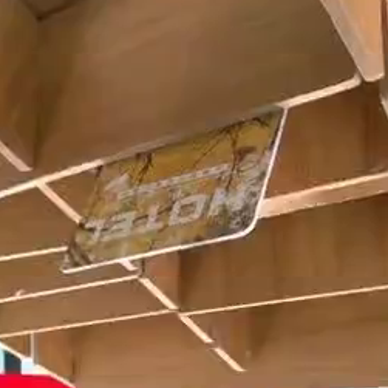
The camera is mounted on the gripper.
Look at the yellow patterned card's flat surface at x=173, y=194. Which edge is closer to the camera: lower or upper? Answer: lower
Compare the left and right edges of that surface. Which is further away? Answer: left
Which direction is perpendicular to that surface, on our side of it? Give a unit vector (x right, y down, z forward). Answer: x=-0.51, y=-0.68, z=-0.53
